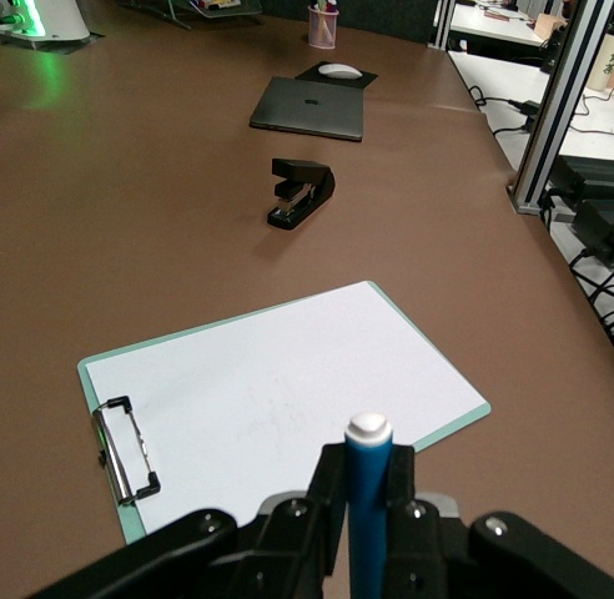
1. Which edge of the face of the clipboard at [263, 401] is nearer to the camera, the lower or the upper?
the lower edge
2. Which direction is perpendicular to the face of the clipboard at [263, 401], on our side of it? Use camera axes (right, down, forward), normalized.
[0.05, -0.77, -0.63]
